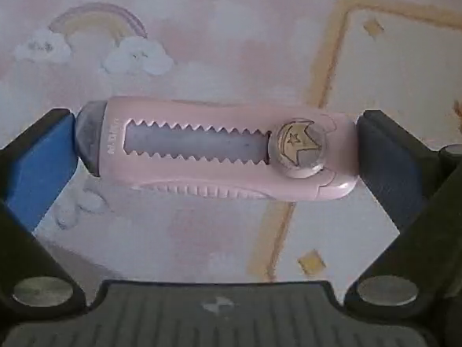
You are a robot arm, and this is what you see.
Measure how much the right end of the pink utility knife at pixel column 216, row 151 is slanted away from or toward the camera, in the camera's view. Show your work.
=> Ends: right column 358, row 159; left column 74, row 137
Axis, left to right (right, down, forward): x=0.99, y=0.07, z=0.07
Result: Away by 3 degrees.
